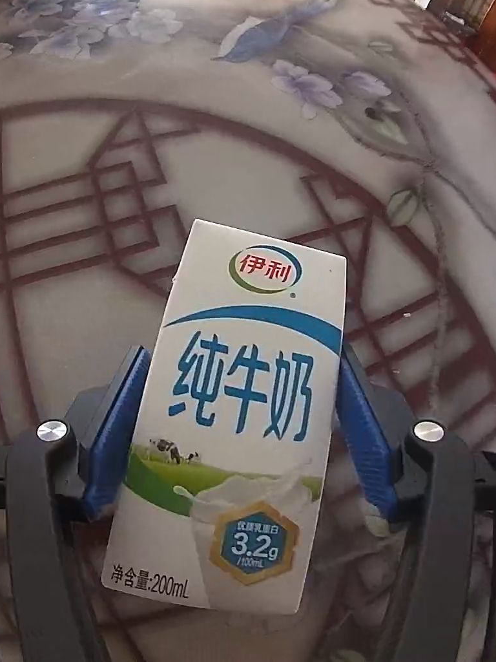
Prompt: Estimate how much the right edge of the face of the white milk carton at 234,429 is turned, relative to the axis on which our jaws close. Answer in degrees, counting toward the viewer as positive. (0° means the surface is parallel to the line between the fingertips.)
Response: -7

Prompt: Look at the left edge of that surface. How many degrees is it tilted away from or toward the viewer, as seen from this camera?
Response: 7° toward.

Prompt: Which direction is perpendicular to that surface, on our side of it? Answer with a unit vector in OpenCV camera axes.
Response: (0.14, -0.36, -0.92)

